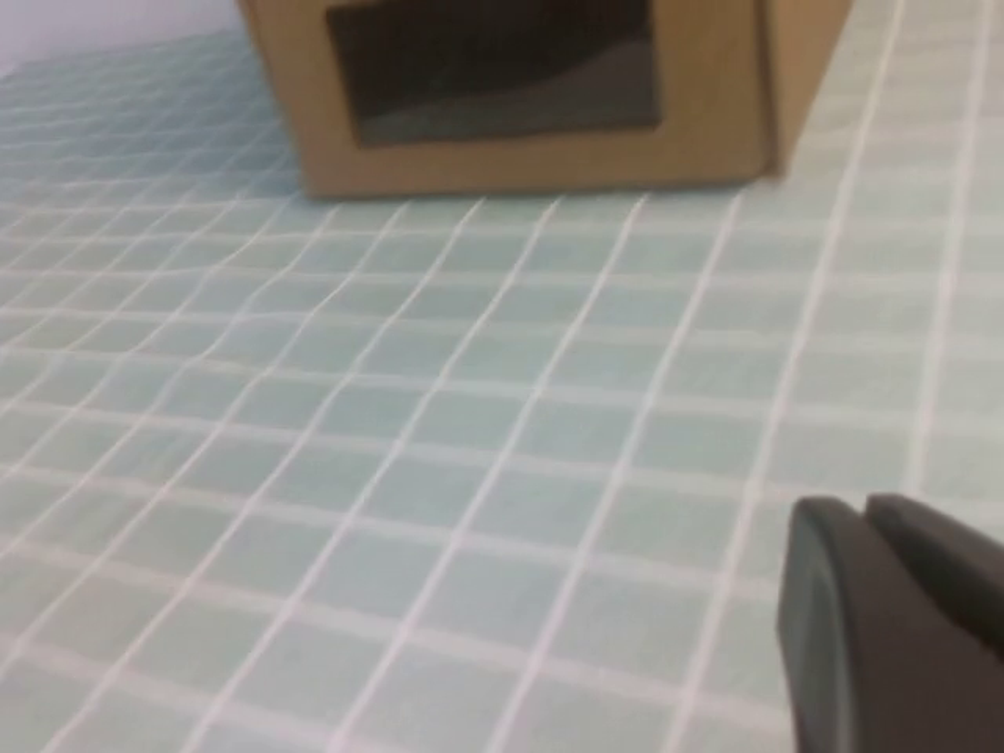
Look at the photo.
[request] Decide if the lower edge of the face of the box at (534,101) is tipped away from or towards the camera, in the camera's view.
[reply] away from the camera
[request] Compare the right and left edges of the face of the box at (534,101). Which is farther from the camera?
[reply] the left edge
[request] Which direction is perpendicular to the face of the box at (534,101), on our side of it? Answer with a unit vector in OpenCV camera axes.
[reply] (-0.41, 0.64, -0.65)
